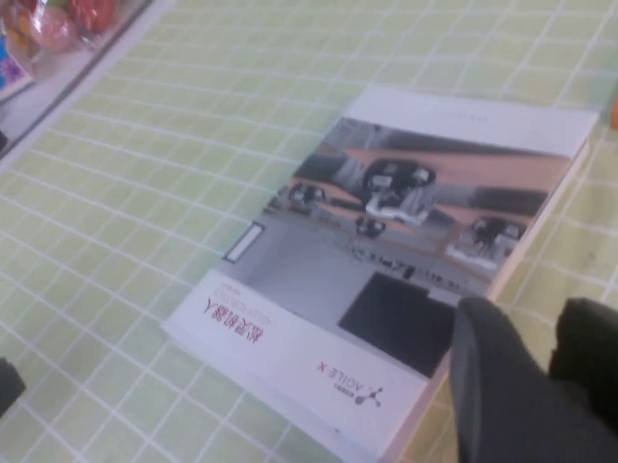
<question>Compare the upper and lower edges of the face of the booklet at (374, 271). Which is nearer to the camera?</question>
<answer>The lower edge</answer>
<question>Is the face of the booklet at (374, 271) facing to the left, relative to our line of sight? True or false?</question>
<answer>True</answer>
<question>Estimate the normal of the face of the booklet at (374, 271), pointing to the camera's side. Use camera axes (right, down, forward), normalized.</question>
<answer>x=-0.36, y=-0.64, z=-0.68</answer>
